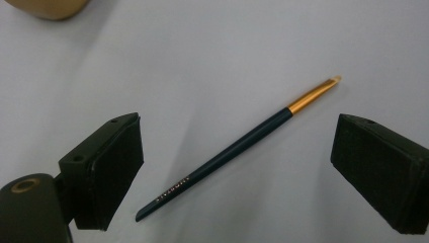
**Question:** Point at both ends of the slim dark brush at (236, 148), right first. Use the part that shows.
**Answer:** (339, 76) and (135, 218)

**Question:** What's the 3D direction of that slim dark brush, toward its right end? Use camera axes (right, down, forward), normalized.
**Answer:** [0.83, -0.56, 0.08]

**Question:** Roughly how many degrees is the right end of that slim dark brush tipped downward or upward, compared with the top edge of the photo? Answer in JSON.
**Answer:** {"direction": "up", "degrees": 35}

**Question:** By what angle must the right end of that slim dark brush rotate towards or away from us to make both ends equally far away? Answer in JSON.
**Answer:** {"turn": "towards", "degrees": 7}

